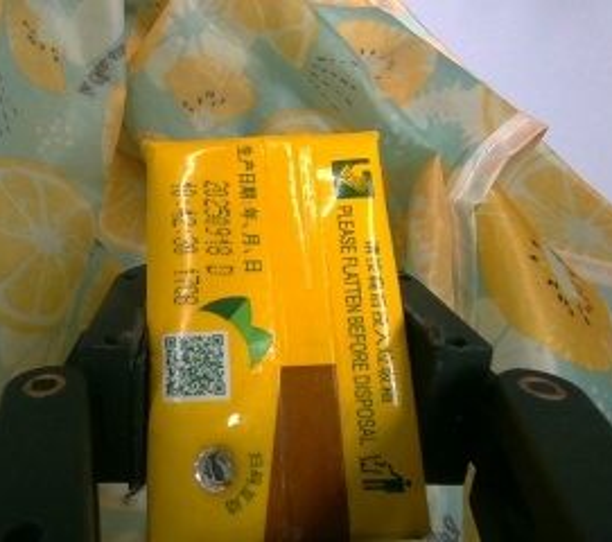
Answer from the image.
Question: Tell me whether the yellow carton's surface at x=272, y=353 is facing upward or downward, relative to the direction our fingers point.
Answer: Upward

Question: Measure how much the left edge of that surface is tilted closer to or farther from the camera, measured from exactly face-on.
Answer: Closer to the camera by 5°

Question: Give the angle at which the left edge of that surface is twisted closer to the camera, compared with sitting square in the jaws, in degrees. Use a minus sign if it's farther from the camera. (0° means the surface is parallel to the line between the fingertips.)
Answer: -1

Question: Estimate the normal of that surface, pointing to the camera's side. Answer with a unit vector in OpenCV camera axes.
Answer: [0.16, -0.21, -0.96]

